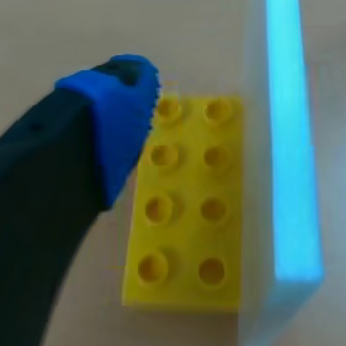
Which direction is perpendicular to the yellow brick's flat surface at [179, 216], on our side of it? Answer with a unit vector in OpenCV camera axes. (-0.09, -0.31, -0.95)
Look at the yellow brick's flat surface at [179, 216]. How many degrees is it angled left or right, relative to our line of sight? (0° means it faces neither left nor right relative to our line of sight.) 5 degrees left
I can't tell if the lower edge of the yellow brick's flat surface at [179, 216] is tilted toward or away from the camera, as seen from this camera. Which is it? toward the camera
